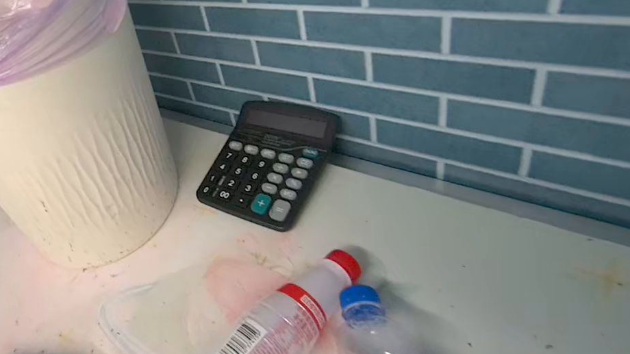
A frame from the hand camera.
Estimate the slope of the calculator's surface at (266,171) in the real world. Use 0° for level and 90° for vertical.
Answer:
8°.
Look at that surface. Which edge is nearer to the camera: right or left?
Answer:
Right.
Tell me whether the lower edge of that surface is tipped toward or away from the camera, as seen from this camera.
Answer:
Toward.
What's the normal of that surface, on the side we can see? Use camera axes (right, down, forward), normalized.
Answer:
x=-0.15, y=-0.57, z=-0.81
